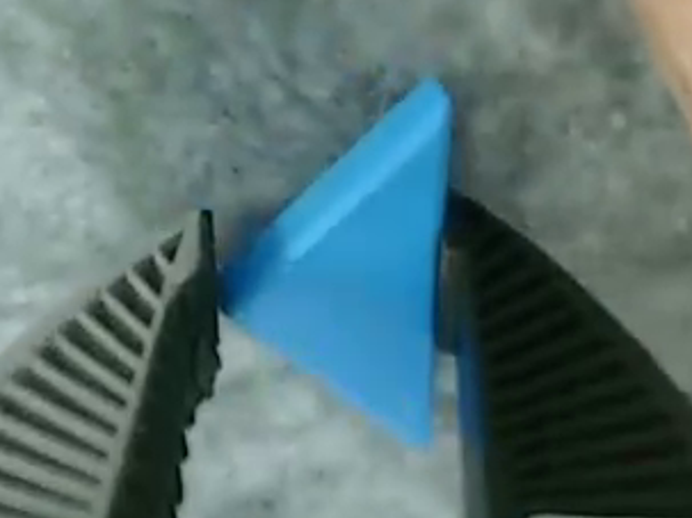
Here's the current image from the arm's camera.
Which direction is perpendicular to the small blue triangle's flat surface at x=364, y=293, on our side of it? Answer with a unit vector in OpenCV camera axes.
x=0.08, y=0.58, z=-0.81
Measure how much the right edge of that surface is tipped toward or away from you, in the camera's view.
away by 7°
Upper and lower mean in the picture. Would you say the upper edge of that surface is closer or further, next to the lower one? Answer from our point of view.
closer
